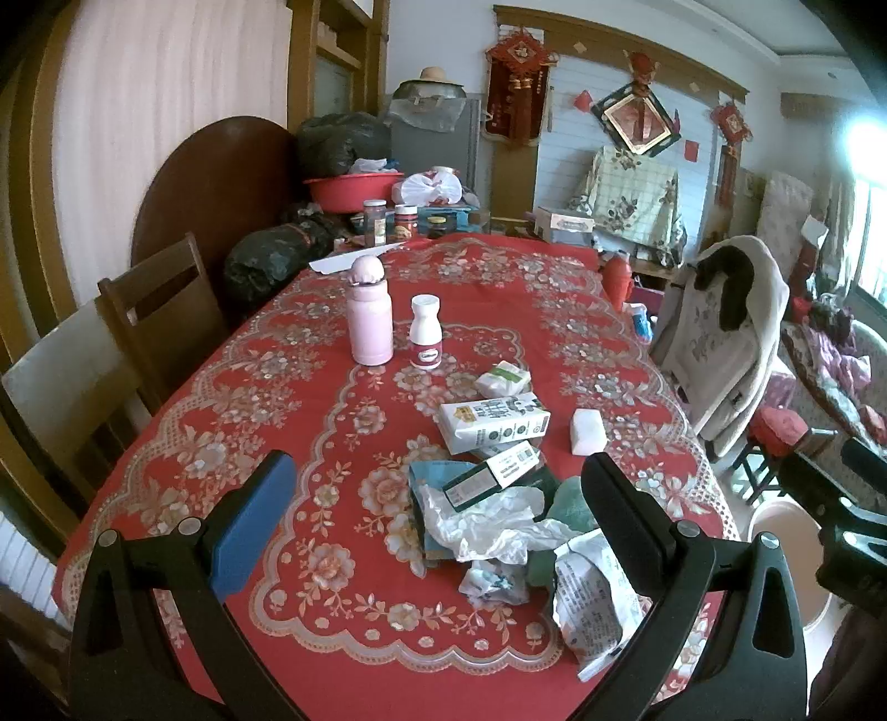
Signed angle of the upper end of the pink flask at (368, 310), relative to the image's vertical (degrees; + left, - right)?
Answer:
4
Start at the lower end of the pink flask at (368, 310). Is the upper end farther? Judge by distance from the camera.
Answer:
No
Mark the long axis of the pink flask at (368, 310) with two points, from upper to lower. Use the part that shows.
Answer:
(364, 255) and (373, 365)
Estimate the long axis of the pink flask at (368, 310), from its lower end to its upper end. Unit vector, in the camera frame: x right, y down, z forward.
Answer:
[0.02, -0.87, -0.49]
